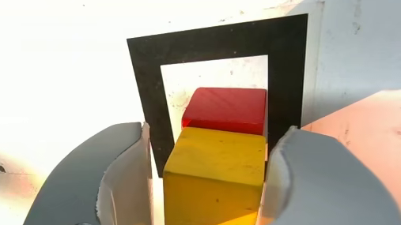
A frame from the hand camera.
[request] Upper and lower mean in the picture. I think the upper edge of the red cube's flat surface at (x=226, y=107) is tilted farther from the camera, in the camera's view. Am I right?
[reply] Yes.
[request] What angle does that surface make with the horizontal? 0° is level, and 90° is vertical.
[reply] 89 degrees.
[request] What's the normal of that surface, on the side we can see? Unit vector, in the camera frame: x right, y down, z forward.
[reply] x=0.00, y=-0.88, z=-0.47
